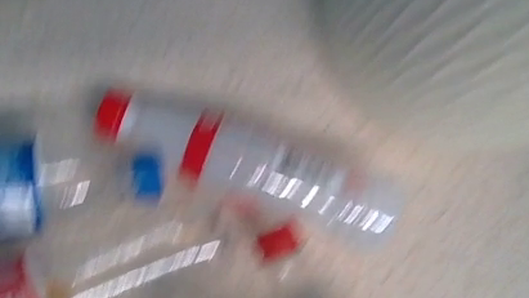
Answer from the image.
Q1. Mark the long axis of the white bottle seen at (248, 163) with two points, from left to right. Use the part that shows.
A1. (99, 105) and (396, 221)

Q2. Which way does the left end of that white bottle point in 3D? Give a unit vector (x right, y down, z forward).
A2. [-0.93, -0.37, -0.03]

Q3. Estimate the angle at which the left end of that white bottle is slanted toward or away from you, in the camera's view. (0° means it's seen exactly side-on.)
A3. 1 degree toward me.

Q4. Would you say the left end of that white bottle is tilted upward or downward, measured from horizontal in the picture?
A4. Upward.

